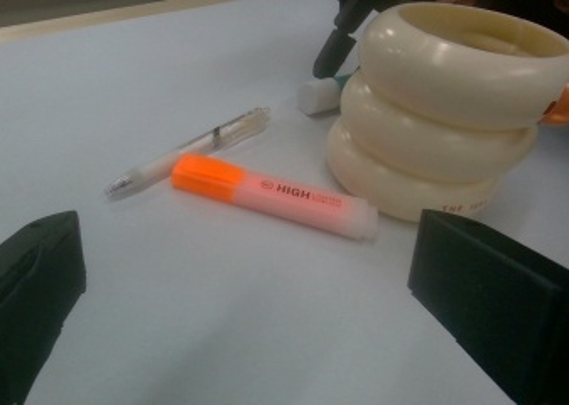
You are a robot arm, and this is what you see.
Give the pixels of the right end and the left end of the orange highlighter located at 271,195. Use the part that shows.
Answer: 377,226 and 174,166
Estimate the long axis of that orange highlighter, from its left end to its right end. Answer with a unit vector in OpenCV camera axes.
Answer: (0.96, 0.29, -0.02)
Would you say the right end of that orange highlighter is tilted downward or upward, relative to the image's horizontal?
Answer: down
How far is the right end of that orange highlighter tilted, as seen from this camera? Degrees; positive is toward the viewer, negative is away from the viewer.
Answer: 4
